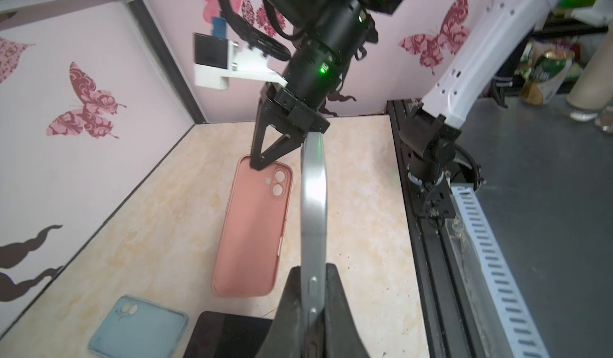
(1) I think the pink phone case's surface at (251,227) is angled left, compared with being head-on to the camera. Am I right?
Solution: no
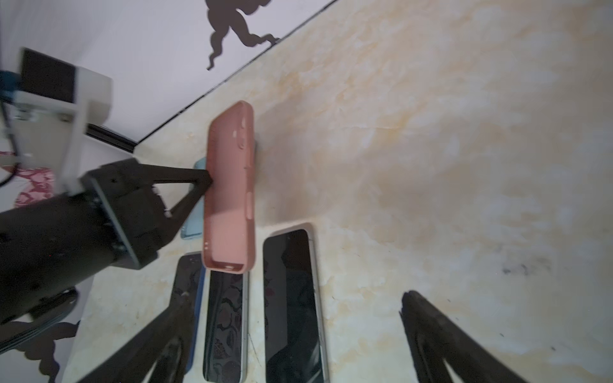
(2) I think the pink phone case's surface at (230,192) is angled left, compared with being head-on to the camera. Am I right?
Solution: yes
